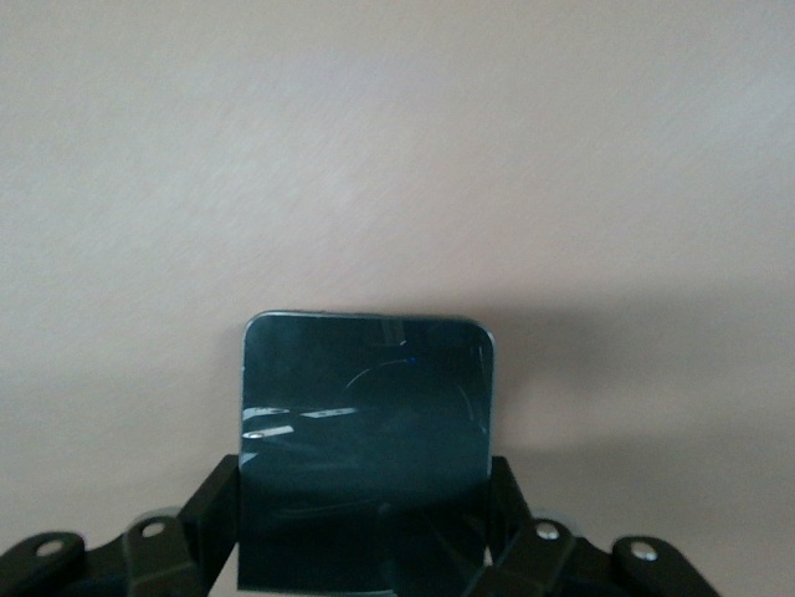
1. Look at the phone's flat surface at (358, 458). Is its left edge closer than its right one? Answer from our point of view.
No.
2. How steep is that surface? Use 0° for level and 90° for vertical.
5°.
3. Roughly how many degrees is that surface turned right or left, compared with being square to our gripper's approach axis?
4° left.
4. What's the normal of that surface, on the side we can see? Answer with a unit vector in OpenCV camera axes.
(-0.07, -0.02, -1.00)
